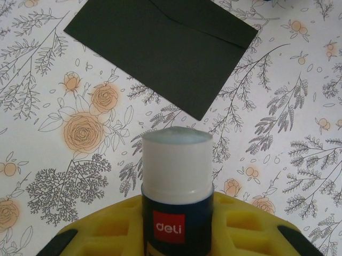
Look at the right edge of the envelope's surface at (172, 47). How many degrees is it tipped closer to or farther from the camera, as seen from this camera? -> 4 degrees farther from the camera.
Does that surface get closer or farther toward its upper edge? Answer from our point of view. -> Farther.
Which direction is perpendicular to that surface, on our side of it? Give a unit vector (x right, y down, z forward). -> (0.05, -0.11, -0.99)
